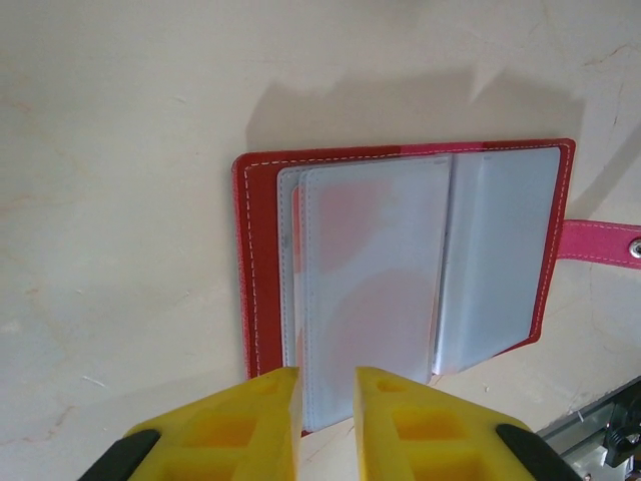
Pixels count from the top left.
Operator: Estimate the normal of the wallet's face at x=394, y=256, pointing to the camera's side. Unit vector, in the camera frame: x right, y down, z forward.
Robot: x=0.47, y=0.27, z=-0.84
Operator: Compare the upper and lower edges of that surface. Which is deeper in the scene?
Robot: lower
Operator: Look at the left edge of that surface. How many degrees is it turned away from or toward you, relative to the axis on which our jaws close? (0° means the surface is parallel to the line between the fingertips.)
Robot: 29° toward
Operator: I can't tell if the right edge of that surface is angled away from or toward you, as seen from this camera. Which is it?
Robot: away
